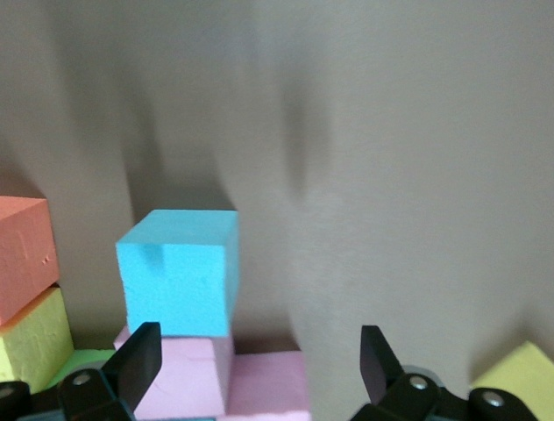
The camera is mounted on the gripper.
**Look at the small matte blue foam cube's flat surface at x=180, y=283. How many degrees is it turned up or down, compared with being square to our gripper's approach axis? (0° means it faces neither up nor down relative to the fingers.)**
Down by 13°.

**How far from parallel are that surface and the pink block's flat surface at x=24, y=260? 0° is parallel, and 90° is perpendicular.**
88°.

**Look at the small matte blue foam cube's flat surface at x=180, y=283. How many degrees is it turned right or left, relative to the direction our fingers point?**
Right by 2°.

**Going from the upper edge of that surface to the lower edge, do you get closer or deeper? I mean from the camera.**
Deeper.

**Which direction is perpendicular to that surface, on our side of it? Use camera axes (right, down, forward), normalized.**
[0.03, 0.29, -0.96]

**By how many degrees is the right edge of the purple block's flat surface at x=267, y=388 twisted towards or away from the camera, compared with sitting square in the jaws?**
Towards by 2°.

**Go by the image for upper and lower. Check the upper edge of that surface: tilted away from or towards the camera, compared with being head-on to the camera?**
Away.

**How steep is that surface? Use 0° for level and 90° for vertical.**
87°.

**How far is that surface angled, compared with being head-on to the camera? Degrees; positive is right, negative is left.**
-7

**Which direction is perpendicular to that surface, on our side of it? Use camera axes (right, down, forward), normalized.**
[-0.06, -0.96, -0.26]

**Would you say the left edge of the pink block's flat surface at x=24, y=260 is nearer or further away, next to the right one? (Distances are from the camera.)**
Nearer.

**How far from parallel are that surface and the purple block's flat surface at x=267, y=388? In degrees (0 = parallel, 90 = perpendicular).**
84°.

